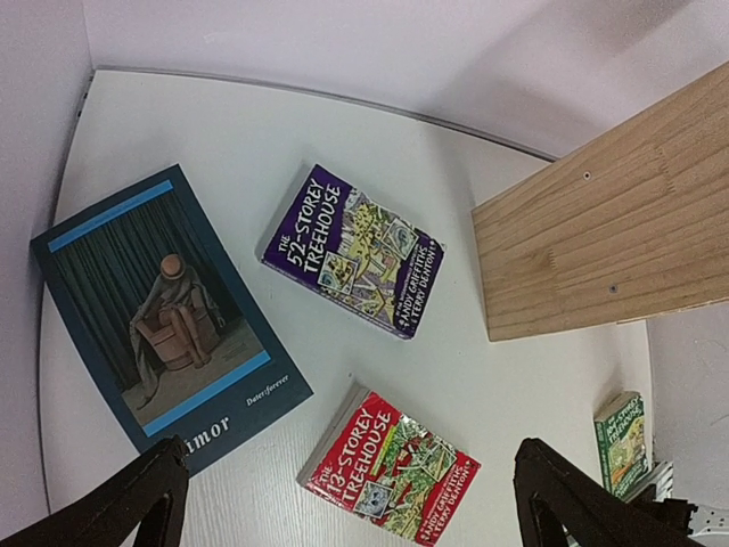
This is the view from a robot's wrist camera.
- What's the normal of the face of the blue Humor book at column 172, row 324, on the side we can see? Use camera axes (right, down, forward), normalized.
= [0.41, -0.22, -0.88]
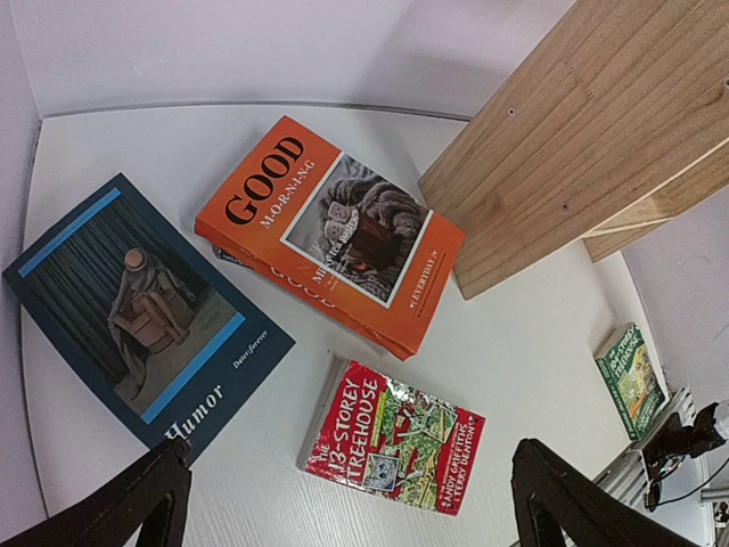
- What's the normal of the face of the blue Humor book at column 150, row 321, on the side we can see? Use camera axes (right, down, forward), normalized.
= [0.39, -0.37, -0.85]
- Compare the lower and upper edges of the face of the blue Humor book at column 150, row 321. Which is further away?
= Upper.
